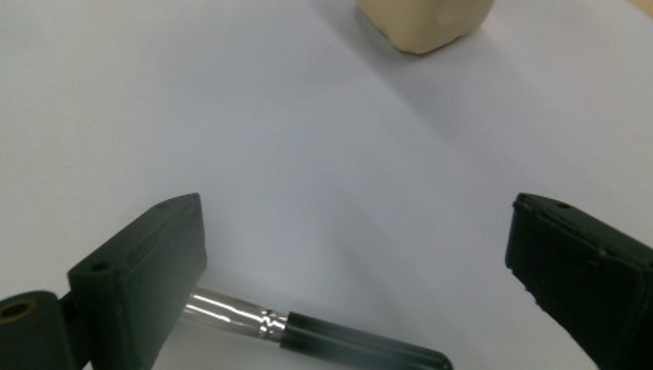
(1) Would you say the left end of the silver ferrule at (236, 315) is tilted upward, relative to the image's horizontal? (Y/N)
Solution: Y
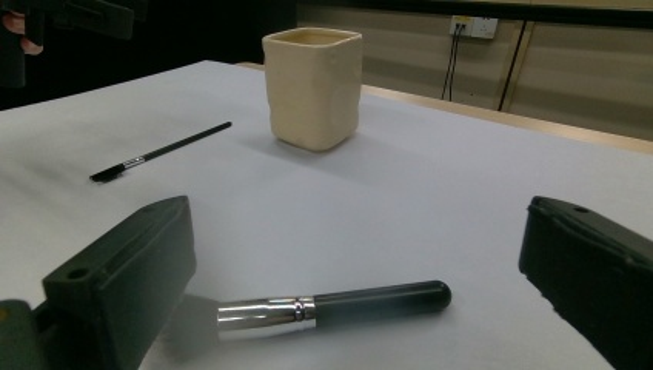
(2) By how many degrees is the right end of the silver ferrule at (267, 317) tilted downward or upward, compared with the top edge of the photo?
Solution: Up by 8°.
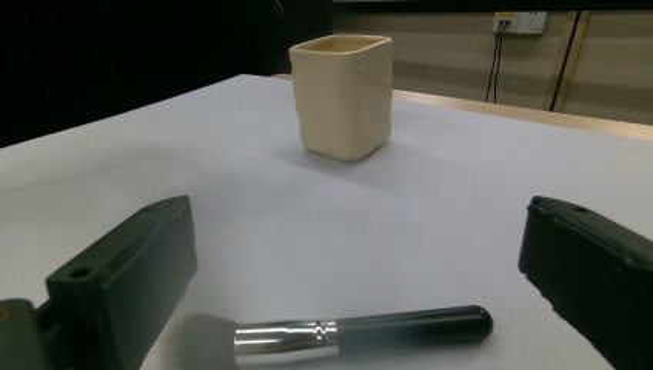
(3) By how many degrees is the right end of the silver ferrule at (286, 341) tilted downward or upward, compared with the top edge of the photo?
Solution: Up by 3°.
